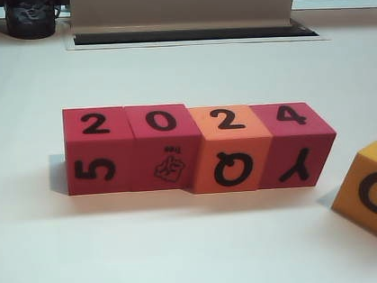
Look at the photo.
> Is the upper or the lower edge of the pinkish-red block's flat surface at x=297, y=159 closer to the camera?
upper
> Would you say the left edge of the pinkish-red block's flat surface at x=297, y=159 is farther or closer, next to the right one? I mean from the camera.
closer
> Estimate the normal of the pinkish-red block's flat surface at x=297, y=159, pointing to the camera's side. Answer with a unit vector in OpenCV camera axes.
[0.28, 0.53, -0.80]
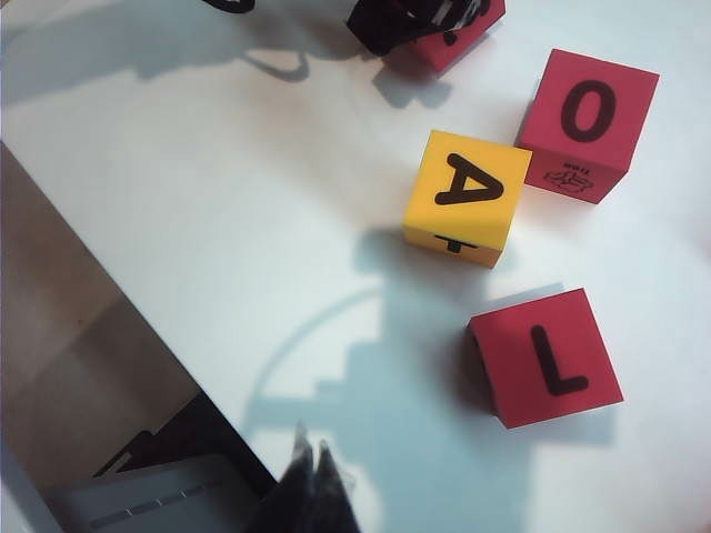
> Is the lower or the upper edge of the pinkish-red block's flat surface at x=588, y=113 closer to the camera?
lower
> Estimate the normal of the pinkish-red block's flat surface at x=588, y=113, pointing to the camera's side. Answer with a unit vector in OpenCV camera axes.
[-0.17, -0.17, -0.97]
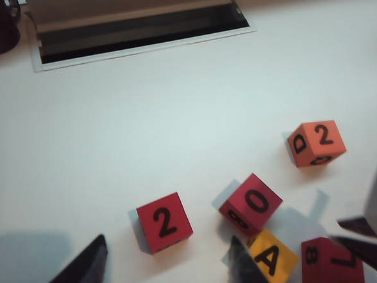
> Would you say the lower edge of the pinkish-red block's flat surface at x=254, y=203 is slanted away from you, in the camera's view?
no
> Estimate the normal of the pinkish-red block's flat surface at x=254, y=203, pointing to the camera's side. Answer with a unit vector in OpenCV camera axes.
[0.11, -0.43, -0.90]
